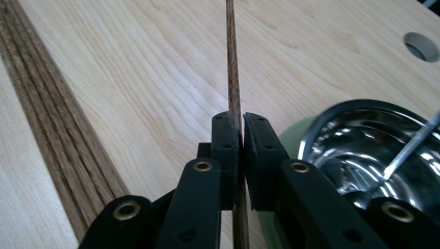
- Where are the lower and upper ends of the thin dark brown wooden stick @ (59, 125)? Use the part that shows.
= (104, 225) and (1, 0)
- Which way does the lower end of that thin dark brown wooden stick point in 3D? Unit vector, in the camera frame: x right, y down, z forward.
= x=0.55, y=0.79, z=-0.27
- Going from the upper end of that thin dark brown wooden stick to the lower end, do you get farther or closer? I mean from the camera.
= Closer
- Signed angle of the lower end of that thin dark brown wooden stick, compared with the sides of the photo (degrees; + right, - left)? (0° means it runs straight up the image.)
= 25
